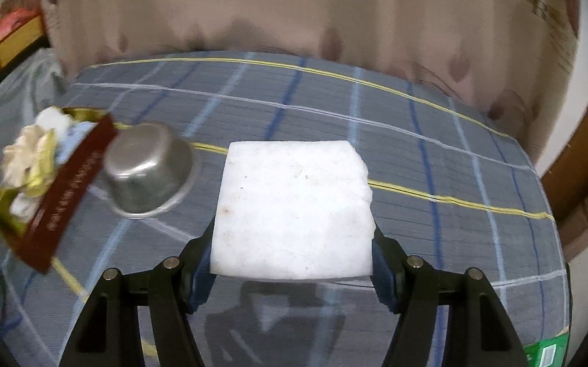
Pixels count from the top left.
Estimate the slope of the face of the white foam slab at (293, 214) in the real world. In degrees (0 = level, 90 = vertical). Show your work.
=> Normal (right, down, forward): (-0.01, -0.45, -0.89)
Up: (0.07, -0.59, -0.80)
Result: 11 degrees.
